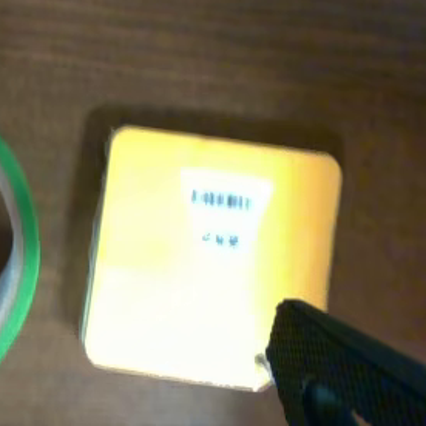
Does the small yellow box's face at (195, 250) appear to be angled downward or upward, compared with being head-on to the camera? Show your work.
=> Normal (right, down, forward): [0.33, 0.10, -0.94]
Result: Downward.
